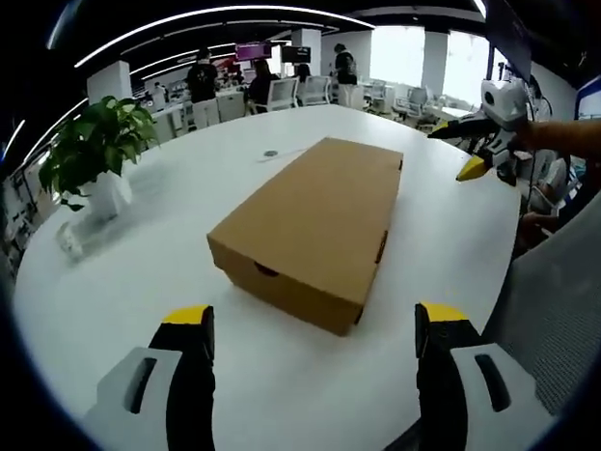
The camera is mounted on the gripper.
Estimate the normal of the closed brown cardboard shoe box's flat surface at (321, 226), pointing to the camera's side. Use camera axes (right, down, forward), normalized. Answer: [-0.05, -0.72, -0.69]
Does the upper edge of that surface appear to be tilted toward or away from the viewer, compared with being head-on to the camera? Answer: away
